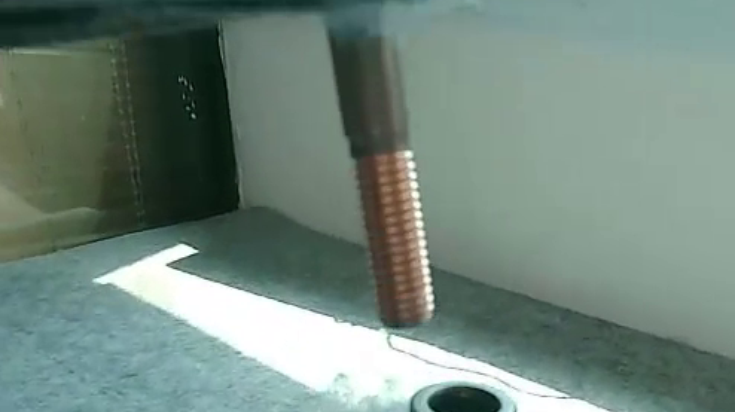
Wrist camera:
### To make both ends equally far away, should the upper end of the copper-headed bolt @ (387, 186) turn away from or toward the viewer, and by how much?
turn it away from the viewer by 5°

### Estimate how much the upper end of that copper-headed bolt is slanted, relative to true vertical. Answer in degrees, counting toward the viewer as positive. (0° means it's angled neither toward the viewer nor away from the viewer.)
-9

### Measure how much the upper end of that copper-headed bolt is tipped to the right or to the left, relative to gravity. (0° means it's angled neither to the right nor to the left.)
left by 7°

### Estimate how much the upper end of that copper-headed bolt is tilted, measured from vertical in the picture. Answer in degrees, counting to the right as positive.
-9

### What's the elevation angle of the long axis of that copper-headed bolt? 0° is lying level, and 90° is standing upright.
78°

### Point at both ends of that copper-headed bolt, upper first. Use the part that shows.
(363, 31) and (408, 326)

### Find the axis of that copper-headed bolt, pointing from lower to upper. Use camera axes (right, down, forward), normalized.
(-0.14, -0.98, -0.11)

